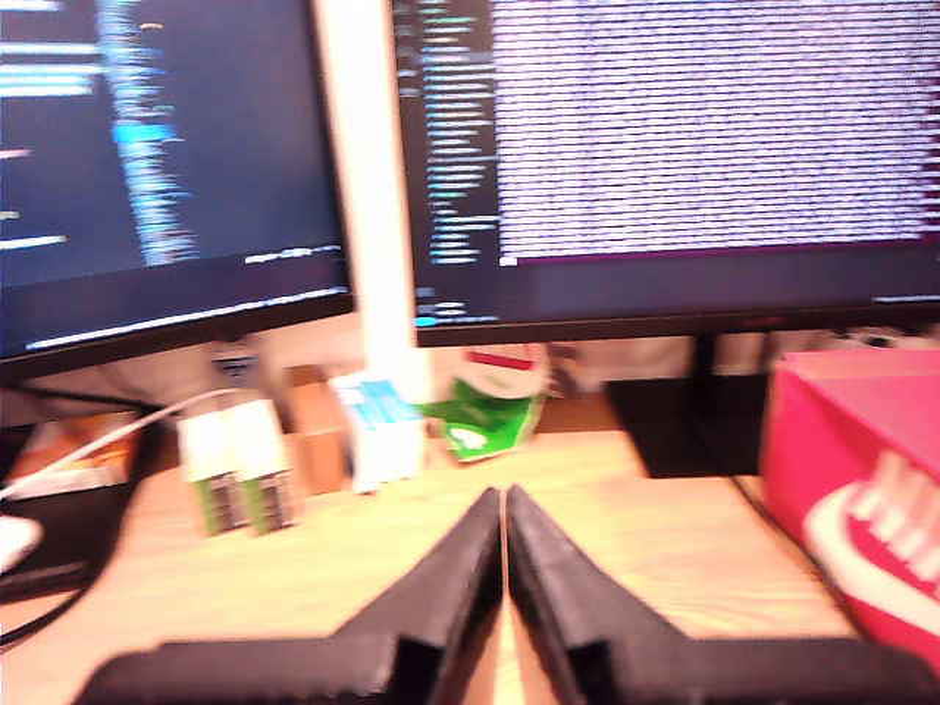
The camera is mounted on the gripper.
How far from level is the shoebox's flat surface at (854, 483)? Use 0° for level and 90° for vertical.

85°

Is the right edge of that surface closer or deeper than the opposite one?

closer

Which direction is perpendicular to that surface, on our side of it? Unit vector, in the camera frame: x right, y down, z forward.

(-0.99, 0.00, -0.11)

